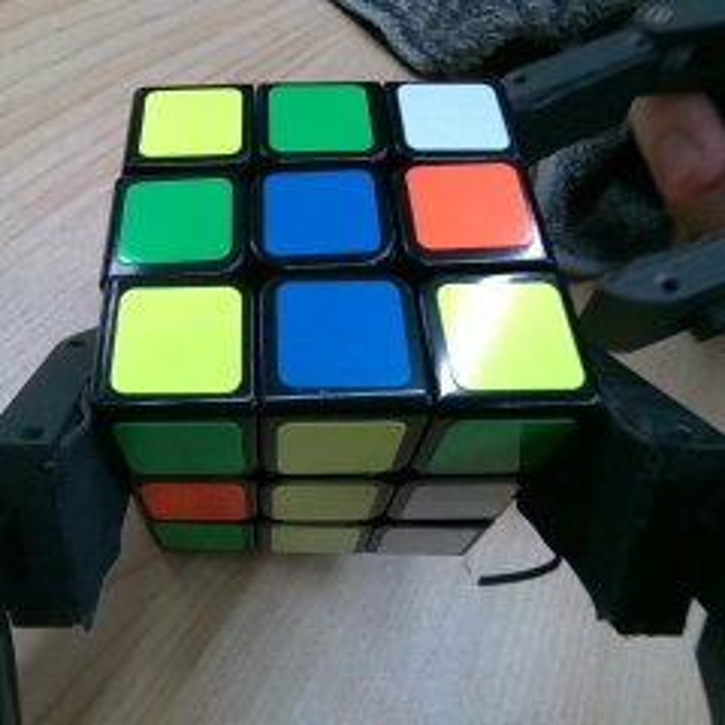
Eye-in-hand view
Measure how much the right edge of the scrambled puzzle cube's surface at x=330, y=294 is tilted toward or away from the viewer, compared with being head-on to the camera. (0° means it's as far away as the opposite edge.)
away from the viewer by 5 deg
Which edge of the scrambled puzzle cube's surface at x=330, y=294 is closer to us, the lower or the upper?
the lower edge
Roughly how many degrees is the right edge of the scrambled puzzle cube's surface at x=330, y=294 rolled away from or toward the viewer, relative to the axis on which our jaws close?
toward the viewer by 2 deg
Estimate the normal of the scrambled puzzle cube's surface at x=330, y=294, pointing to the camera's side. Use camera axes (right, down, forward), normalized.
x=0.11, y=-0.50, z=-0.86
